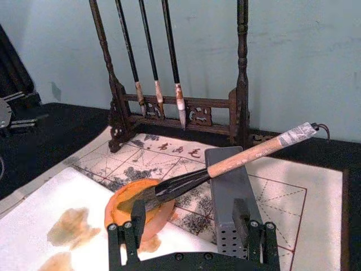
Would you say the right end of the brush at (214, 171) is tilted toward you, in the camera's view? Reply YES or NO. YES
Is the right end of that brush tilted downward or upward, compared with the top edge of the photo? up
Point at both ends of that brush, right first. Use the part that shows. (317, 126) and (119, 212)
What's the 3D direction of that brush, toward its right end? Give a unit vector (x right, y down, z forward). x=0.82, y=-0.44, z=-0.36
